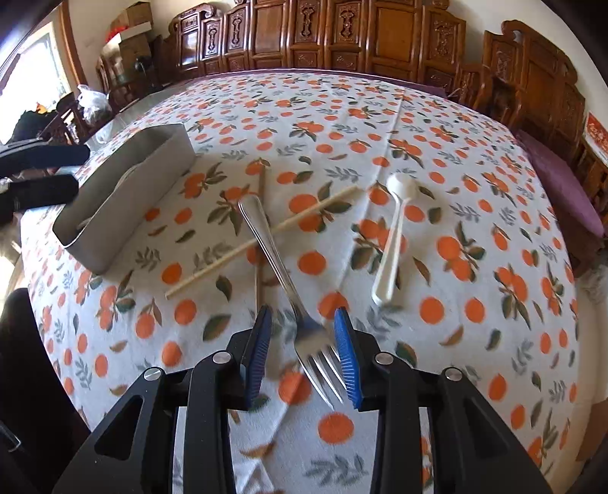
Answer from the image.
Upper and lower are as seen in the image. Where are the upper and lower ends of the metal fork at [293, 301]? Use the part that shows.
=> [248, 194] and [341, 405]
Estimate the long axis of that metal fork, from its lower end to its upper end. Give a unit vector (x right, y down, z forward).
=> [-0.39, -0.74, 0.54]
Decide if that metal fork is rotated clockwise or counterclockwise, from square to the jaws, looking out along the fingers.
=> CCW
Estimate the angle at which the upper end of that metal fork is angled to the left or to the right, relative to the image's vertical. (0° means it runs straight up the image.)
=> Left by 24 degrees
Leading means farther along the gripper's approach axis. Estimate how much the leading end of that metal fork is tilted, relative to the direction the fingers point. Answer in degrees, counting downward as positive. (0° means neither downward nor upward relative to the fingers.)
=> -41
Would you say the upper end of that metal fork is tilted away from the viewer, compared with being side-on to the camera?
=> Yes
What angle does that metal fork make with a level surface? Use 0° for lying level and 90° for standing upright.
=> 0 degrees
